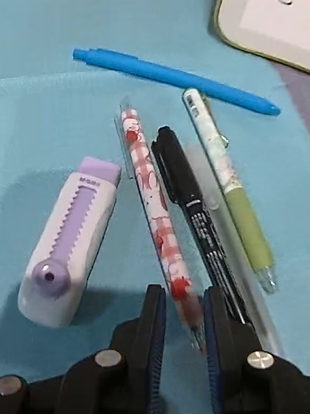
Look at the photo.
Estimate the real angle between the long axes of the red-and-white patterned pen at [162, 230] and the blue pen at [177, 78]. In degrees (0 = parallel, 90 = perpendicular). 61 degrees
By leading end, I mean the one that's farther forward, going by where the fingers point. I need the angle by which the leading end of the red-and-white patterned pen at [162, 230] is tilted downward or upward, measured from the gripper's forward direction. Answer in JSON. {"direction": "up", "degrees": 53}
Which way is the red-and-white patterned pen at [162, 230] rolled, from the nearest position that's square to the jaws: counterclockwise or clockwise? CCW
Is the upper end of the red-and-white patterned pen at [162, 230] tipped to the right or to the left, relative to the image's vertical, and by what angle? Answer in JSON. {"direction": "left", "degrees": 18}
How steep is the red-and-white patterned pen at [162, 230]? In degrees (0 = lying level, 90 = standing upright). 2 degrees
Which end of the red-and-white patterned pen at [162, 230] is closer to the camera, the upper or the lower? Lower
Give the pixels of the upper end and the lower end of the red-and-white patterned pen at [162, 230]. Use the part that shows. [125, 108] and [202, 351]
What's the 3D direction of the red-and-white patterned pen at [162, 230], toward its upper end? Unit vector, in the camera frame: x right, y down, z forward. x=-0.28, y=-0.88, z=0.39
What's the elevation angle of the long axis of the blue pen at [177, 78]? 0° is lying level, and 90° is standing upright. 1 degree
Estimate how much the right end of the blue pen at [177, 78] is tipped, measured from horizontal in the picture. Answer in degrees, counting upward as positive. -16
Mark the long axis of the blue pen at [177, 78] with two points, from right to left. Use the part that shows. [280, 113] and [72, 52]
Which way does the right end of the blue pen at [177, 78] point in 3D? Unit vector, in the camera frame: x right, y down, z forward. x=0.96, y=0.27, z=0.04
